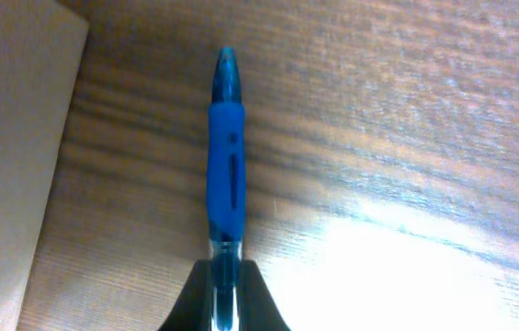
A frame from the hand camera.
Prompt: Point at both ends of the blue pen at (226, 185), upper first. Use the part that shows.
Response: (227, 48) and (226, 330)

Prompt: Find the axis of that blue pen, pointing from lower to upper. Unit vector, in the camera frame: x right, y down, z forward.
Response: [0.00, -1.00, 0.03]

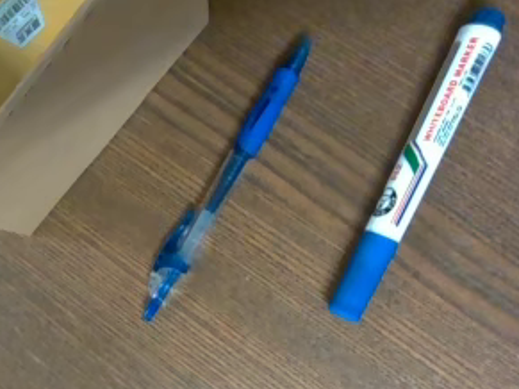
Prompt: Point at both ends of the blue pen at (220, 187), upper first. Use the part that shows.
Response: (310, 40) and (140, 317)

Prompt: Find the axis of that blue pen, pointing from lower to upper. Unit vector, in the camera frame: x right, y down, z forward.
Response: [0.51, -0.85, 0.11]

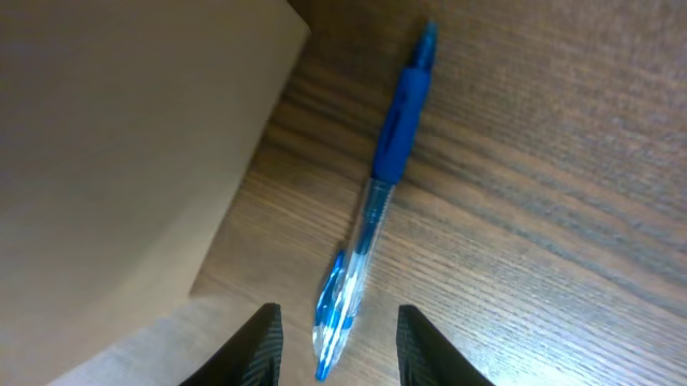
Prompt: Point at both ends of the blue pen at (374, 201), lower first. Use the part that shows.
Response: (314, 378) and (435, 23)

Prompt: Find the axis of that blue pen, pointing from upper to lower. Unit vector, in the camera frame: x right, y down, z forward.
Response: [-0.30, 0.93, 0.23]

